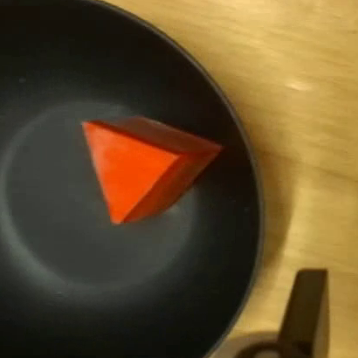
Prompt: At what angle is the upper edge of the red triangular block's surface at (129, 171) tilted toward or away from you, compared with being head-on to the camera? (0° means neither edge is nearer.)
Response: 13 degrees toward me

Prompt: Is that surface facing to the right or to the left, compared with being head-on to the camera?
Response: To the left

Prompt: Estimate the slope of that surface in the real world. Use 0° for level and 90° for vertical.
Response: 16 degrees

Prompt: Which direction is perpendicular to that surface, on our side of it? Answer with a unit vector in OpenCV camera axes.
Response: x=-0.46, y=0.20, z=-0.86

